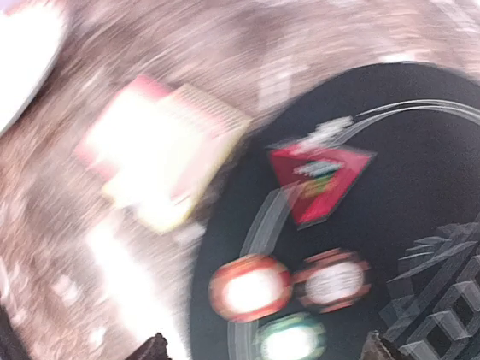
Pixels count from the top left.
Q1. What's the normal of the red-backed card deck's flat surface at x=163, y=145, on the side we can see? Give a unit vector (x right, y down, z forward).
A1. x=0.09, y=-0.04, z=-1.00

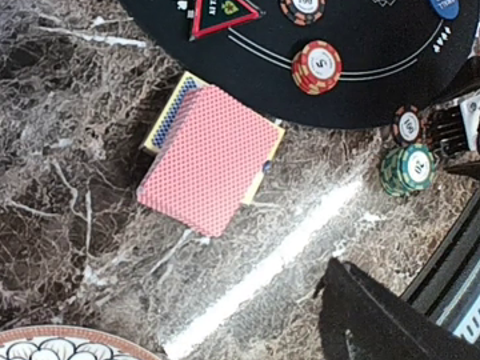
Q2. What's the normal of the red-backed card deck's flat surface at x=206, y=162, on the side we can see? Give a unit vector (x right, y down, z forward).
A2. x=0.33, y=-0.01, z=-0.95

